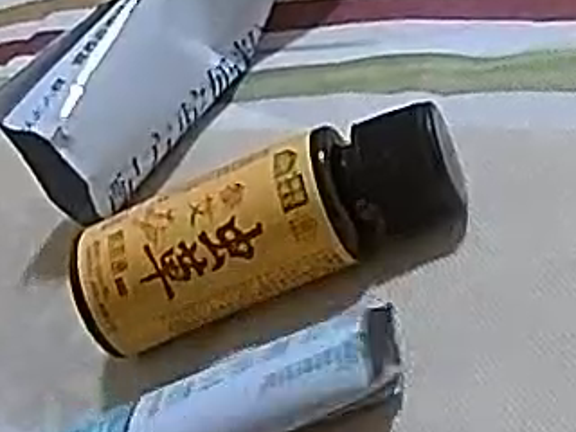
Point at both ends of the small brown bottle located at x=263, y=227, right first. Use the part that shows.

x=451, y=144 and x=80, y=316

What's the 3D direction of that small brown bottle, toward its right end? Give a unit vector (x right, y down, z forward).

[0.90, -0.38, -0.23]

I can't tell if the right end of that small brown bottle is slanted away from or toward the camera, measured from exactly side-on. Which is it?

toward

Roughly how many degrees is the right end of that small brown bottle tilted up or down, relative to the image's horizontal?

25° up

